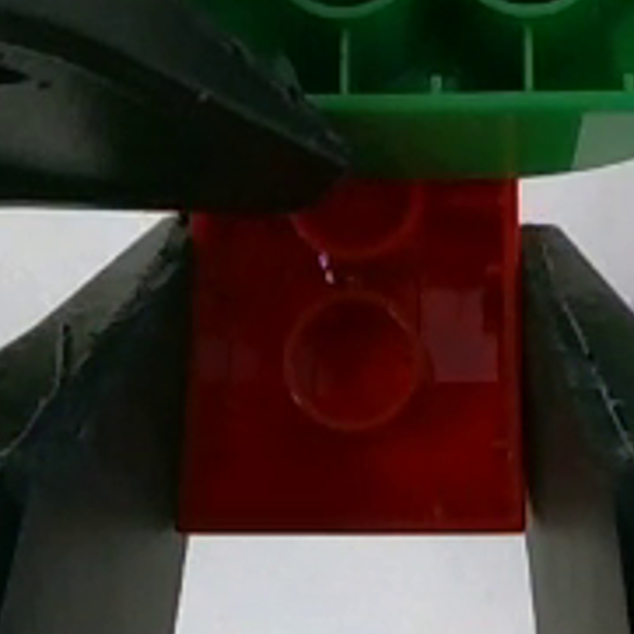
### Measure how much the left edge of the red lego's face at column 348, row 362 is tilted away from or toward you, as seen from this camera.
3 degrees away

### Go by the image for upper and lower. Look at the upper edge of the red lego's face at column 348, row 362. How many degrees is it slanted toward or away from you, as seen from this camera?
5 degrees away

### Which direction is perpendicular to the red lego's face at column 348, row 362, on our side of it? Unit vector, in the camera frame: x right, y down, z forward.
[-0.08, -0.12, -0.99]

